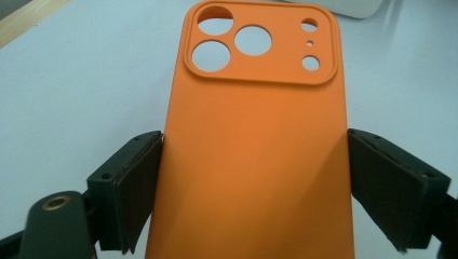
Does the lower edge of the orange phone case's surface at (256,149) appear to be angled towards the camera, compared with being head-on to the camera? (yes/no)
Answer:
yes
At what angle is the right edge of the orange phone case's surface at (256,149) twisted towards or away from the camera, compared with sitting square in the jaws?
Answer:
1° towards the camera
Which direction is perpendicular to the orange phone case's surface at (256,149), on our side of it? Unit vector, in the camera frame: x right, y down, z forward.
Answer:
(-0.02, -0.28, -0.96)
